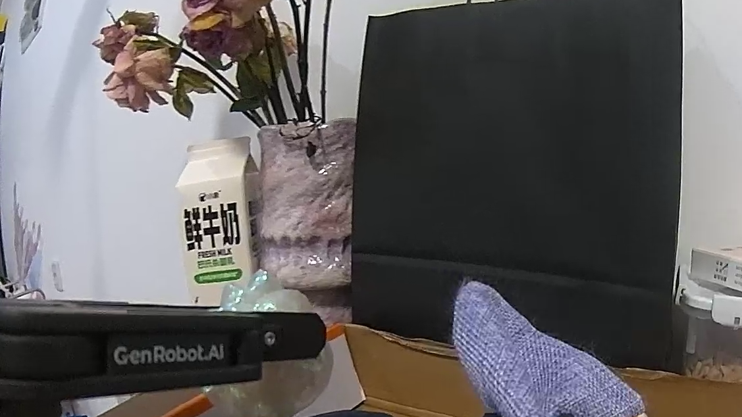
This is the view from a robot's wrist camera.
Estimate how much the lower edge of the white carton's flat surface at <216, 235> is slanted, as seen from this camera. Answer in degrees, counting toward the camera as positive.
-8
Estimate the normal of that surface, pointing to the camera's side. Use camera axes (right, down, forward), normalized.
x=-0.01, y=0.08, z=-1.00
